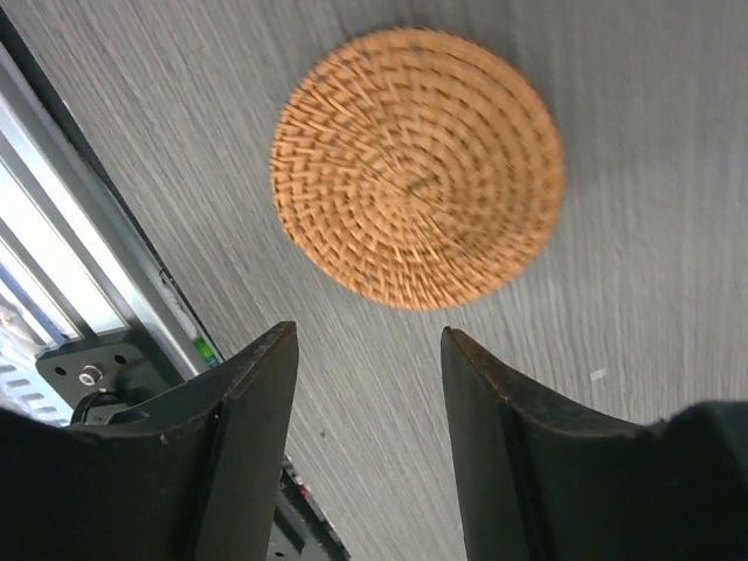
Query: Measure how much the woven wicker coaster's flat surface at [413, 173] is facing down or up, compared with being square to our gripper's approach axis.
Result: up by 19°
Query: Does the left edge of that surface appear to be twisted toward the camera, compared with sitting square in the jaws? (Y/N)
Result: N
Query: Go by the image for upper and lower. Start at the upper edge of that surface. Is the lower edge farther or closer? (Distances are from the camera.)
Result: farther
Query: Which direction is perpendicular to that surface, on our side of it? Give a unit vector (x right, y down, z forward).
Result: x=-0.17, y=0.51, z=-0.84
